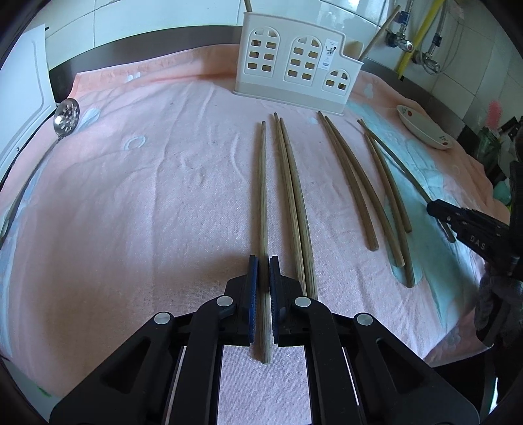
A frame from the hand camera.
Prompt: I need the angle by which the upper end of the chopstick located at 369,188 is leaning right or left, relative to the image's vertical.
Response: Left by 27 deg

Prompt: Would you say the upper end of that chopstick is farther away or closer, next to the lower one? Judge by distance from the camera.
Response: Farther away

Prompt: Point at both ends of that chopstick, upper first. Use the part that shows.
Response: 325,115 and 401,266

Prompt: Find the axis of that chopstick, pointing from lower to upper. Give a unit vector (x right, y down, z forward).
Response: x=-0.10, y=-0.82, z=0.57

